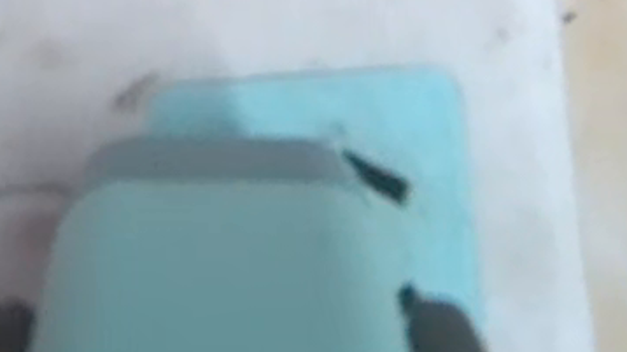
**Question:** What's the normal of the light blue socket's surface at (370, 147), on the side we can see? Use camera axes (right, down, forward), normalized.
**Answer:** (-0.01, 0.27, -0.96)

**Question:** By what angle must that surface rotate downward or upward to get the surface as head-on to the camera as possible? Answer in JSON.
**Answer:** {"turn": "up", "degrees": 14}

